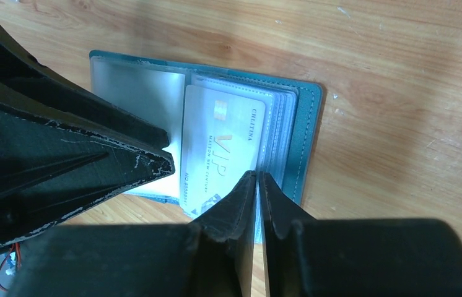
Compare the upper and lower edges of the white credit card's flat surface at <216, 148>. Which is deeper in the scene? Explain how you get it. Normal (right, down, forward): x=-0.53, y=0.22, z=-0.82
Result: lower
